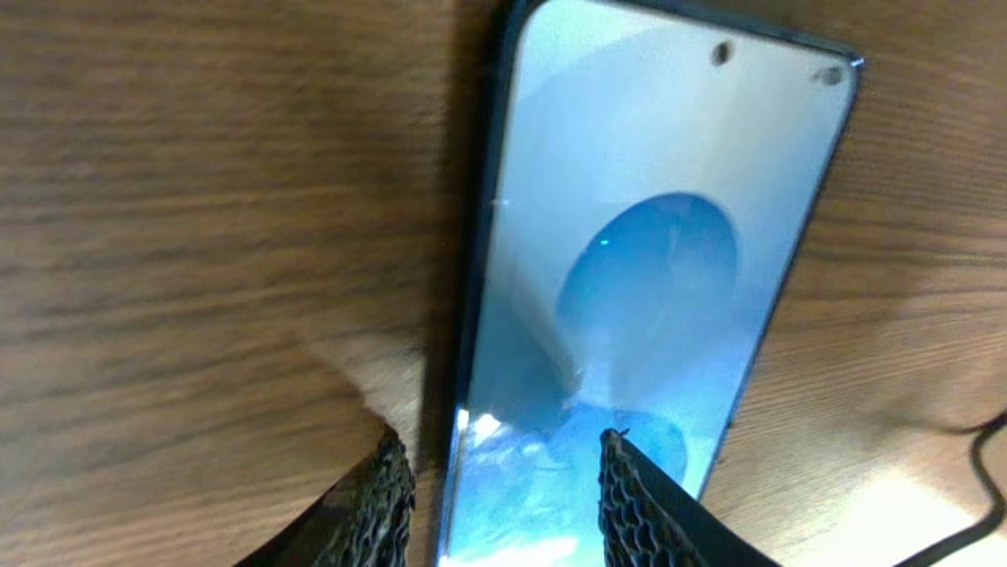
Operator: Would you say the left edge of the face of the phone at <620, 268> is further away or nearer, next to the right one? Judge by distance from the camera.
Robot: Nearer
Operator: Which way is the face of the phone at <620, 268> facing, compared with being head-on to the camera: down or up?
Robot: Down
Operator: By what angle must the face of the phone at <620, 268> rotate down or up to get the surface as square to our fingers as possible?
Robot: Turn it 1 deg up
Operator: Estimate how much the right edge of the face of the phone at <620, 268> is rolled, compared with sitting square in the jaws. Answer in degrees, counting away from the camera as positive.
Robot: 25
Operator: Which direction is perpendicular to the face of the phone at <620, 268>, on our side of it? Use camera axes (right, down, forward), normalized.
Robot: (0.42, 0.41, -0.81)
